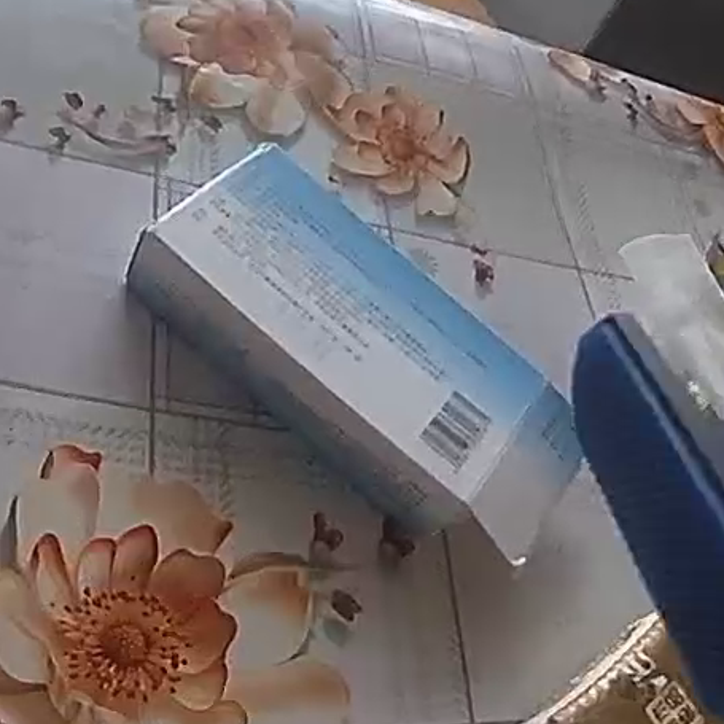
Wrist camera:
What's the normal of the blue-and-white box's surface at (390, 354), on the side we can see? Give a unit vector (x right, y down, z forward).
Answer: (0.44, -0.53, -0.73)
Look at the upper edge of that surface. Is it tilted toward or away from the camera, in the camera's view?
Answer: Away.
